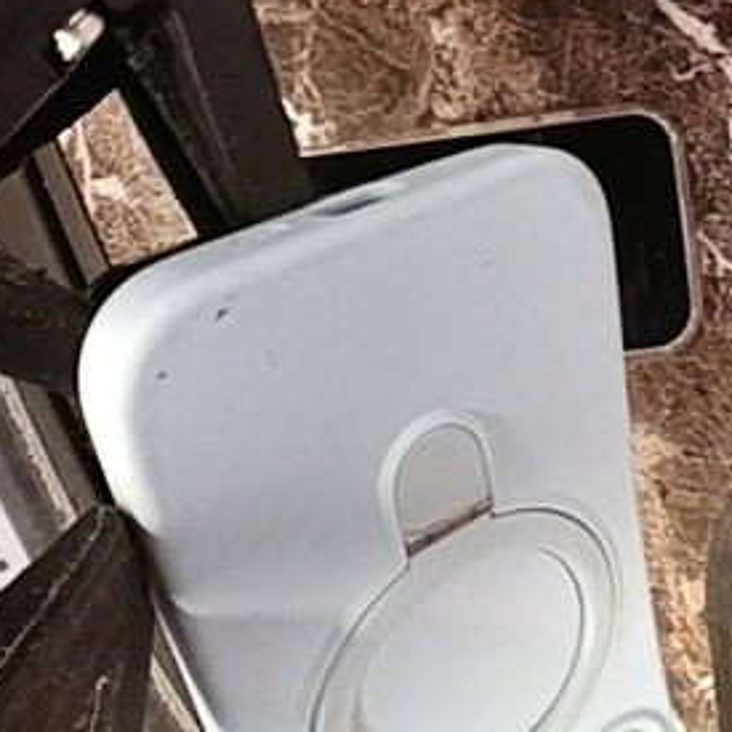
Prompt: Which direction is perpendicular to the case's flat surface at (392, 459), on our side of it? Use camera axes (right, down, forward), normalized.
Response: [0.52, 0.29, -0.80]

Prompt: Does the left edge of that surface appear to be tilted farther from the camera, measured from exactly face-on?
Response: no

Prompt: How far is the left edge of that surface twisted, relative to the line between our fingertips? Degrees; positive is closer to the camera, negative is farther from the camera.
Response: 36

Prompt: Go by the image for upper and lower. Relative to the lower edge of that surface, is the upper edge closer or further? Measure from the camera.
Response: closer

